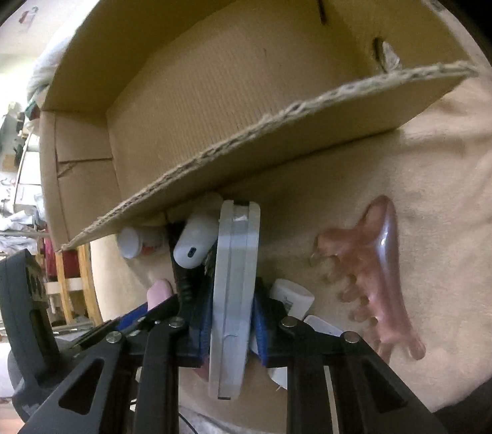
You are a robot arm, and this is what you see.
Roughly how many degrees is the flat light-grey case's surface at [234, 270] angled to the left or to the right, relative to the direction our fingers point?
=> 0 degrees
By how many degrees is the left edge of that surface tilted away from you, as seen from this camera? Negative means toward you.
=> 0
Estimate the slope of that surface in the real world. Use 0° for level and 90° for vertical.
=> 33 degrees
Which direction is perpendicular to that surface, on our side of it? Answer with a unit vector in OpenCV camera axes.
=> x=0.06, y=-0.15, z=-0.99
